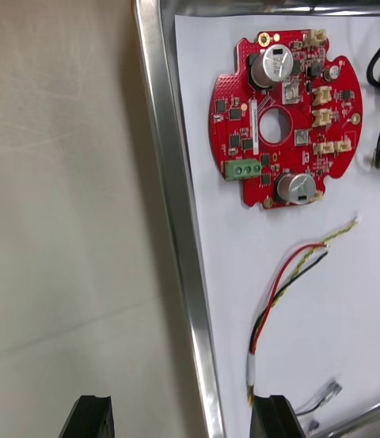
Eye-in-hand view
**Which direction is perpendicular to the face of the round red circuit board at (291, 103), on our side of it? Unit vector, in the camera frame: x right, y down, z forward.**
(0.36, 0.15, -0.92)

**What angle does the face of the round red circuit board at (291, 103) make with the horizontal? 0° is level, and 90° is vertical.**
1 degree

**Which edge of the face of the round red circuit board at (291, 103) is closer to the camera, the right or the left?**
left

